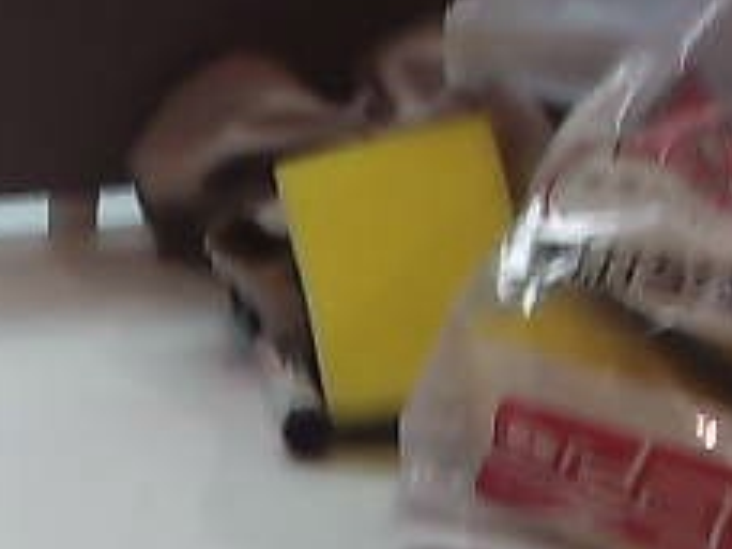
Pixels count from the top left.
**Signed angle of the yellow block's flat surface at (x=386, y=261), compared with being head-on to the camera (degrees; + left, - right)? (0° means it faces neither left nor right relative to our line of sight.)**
5

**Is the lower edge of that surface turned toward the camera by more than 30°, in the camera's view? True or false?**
false

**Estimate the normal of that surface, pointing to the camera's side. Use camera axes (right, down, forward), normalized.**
[-0.09, -0.23, -0.97]

